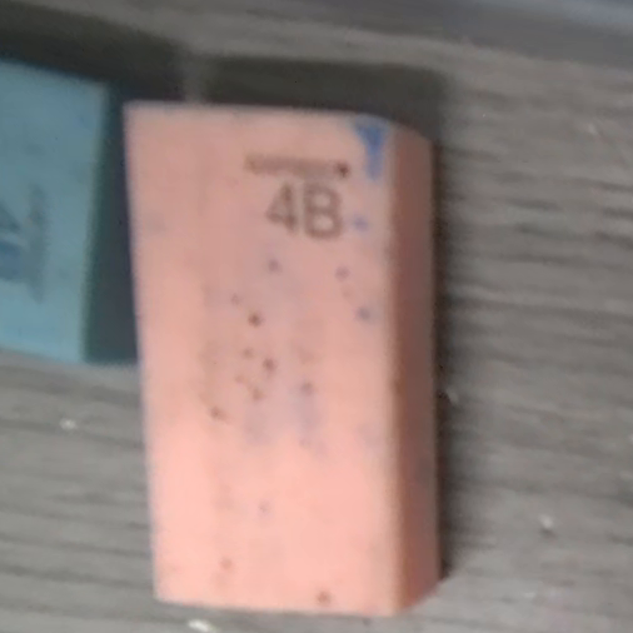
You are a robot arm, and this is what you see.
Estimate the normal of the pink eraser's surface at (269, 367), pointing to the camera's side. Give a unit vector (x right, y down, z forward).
[-0.51, 0.02, -0.86]

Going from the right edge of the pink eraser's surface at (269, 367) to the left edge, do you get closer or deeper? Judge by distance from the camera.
Deeper

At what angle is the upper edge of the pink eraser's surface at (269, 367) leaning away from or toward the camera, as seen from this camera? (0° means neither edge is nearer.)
Toward the camera by 5 degrees

